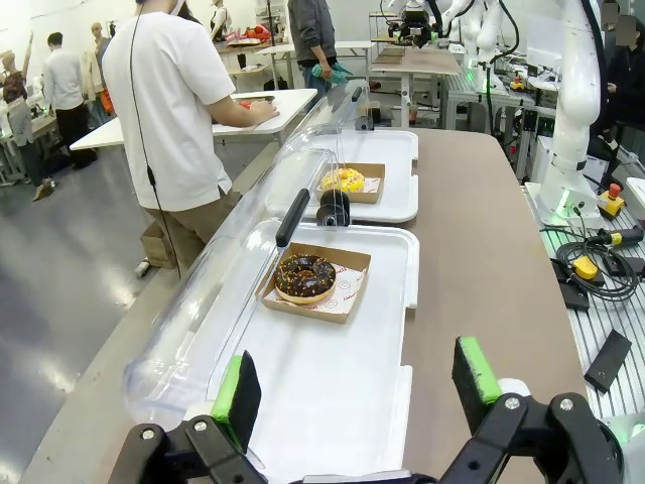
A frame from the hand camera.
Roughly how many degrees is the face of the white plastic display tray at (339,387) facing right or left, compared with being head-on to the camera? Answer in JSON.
{"direction": "left", "degrees": 2}
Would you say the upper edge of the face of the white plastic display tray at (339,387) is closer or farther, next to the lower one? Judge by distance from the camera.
farther
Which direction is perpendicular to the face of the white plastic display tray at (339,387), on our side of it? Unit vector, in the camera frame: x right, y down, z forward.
(-0.07, -0.79, -0.61)
